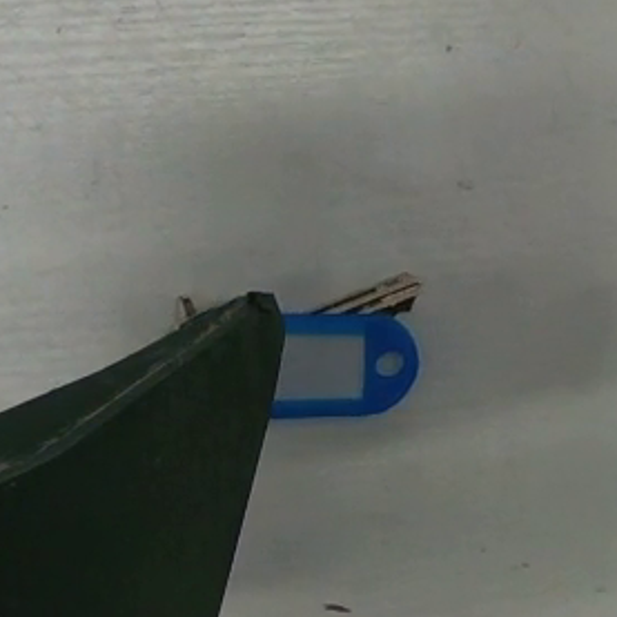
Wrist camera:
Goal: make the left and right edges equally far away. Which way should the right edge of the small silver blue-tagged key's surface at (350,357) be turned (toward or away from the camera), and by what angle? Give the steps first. Normal (right, down, forward): x=0.08, y=0.20, z=-0.98
Result: turn it 8 degrees toward the camera
